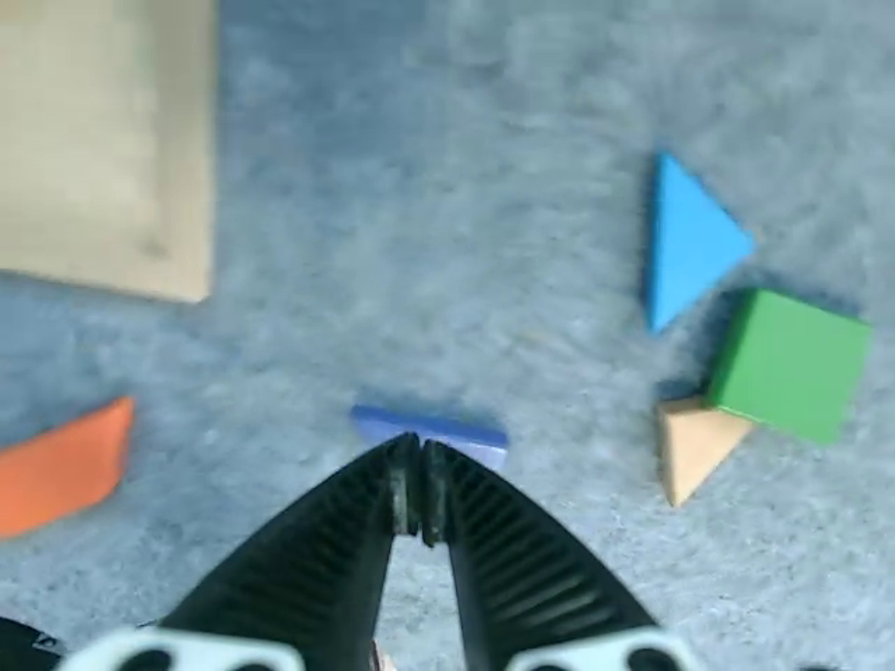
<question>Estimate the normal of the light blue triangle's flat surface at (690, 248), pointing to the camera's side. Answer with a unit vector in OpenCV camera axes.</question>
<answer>[-0.07, 0.37, -0.92]</answer>
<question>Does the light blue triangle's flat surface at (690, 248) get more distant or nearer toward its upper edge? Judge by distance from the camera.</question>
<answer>nearer</answer>
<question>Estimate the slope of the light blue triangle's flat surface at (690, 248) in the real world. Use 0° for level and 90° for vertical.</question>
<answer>2°</answer>
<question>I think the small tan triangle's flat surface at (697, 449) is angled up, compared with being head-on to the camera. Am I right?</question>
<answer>no</answer>
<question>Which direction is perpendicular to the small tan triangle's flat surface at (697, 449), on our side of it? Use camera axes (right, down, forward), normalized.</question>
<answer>[-0.01, 0.40, -0.92]</answer>
